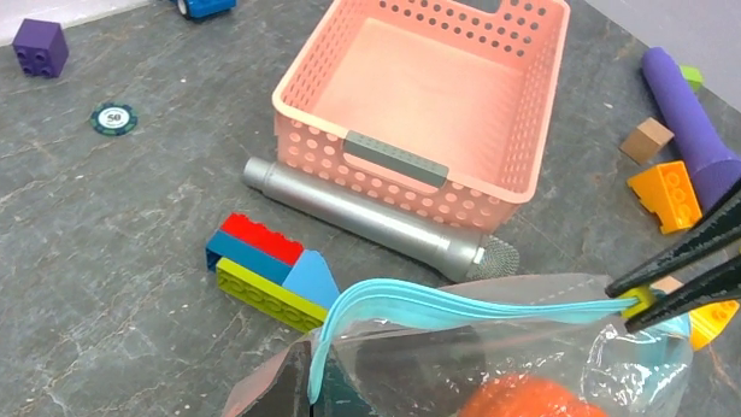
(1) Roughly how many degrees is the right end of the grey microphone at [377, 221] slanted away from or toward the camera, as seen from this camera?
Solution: 8° toward
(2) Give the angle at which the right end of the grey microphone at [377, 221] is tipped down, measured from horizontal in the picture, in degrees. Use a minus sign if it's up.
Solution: 22
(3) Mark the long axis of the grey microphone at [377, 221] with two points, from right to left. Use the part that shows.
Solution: [513, 277] and [244, 167]
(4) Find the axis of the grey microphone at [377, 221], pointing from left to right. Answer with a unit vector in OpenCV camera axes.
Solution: [0.92, 0.37, -0.15]
